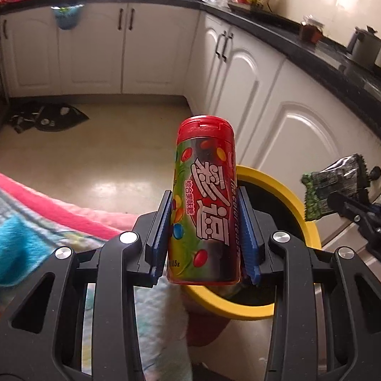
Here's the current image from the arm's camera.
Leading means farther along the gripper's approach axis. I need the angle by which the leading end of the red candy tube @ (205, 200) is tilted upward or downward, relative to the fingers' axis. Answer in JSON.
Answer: {"direction": "up", "degrees": 45}
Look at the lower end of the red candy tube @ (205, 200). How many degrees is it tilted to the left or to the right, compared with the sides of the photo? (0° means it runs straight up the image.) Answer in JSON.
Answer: {"direction": "none", "degrees": 0}
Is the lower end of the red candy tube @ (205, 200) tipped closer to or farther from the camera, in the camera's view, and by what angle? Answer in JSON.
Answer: {"direction": "closer", "degrees": 18}
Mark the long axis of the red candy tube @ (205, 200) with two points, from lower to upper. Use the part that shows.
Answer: (204, 285) and (205, 115)
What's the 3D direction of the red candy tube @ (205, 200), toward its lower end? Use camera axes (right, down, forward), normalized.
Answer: x=-0.03, y=0.95, z=-0.30
